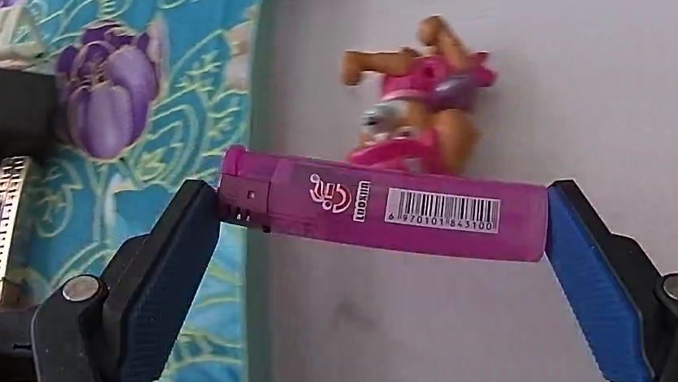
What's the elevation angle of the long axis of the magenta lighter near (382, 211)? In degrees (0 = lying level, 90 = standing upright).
6°.
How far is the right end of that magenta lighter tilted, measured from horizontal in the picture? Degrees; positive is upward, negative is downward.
-8
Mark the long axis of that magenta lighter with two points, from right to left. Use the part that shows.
(547, 227) and (218, 183)
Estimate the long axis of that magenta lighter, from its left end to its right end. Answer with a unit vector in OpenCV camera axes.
(0.98, 0.14, -0.15)
